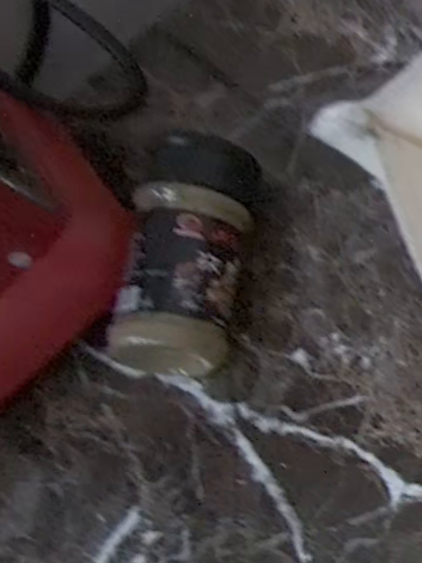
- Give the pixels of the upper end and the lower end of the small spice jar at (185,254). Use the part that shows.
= (209,134) and (161,374)
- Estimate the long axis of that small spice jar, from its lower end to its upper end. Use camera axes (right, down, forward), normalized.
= (0.17, -0.90, 0.41)
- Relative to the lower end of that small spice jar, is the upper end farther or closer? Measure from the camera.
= farther
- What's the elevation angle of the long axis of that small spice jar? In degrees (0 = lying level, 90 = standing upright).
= 1°
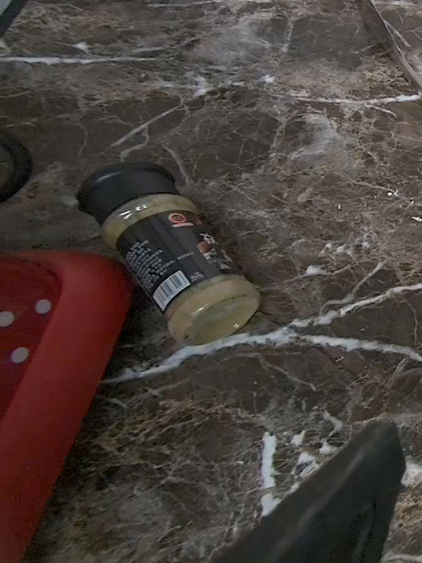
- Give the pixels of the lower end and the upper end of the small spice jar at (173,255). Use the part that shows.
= (227,335) and (113,166)
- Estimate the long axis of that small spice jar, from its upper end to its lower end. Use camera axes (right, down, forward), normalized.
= (0.43, 0.75, -0.50)
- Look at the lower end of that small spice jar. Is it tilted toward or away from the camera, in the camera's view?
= toward
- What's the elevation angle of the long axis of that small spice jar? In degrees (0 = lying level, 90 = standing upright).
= 3°
